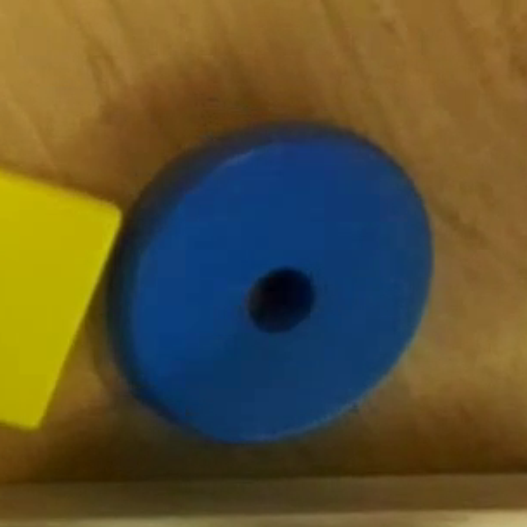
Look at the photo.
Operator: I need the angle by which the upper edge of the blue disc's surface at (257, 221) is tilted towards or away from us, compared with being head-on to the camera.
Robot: 11 deg towards us
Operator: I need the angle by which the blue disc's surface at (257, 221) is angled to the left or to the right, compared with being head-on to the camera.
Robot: 20 deg to the right
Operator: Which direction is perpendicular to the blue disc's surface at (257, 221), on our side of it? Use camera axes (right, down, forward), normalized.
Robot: (0.34, 0.21, -0.92)
